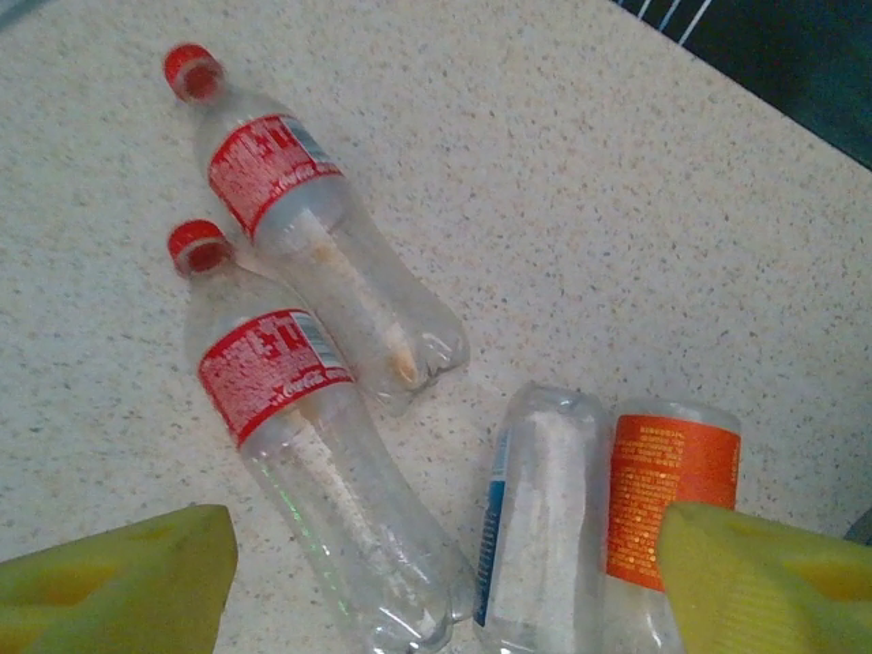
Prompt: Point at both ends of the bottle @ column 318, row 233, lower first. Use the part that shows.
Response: column 433, row 388 and column 178, row 45

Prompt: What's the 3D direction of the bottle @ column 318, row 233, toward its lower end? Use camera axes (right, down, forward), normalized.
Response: (0.60, 0.78, -0.17)

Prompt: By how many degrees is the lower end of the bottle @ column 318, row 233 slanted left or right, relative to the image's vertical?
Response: Right by 37°

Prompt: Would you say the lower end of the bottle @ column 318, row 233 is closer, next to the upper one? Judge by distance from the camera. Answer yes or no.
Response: Yes

